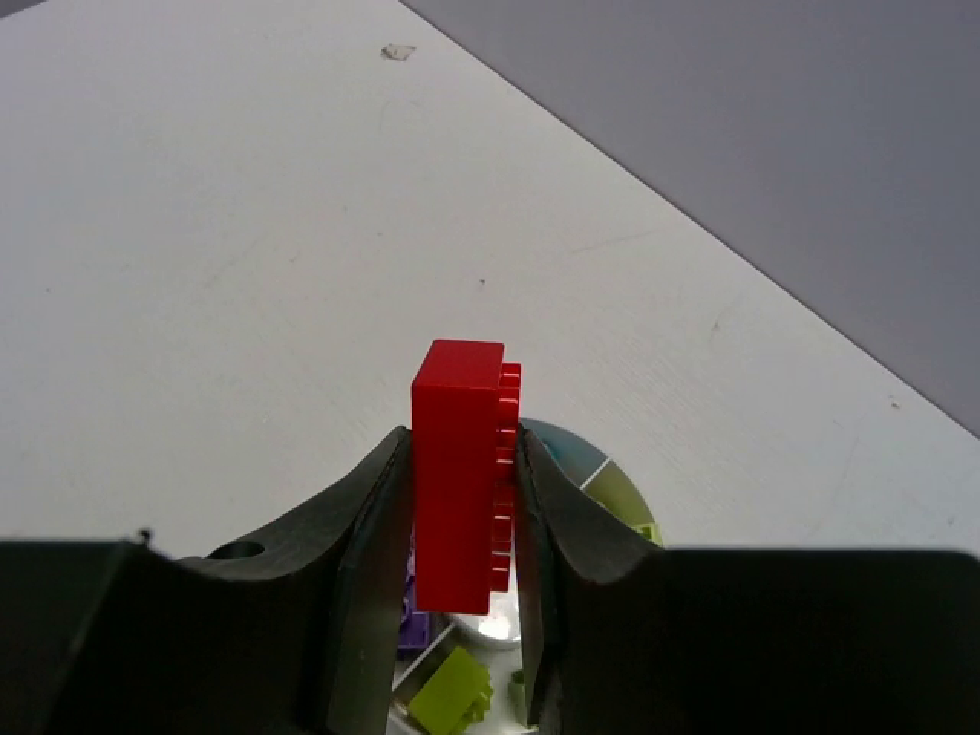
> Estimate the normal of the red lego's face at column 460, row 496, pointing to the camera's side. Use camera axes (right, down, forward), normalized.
(0.03, 0.33, -0.94)
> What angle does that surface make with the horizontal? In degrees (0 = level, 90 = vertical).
46 deg
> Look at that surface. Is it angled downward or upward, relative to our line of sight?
downward
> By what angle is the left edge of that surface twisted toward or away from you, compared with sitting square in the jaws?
toward me by 2 deg
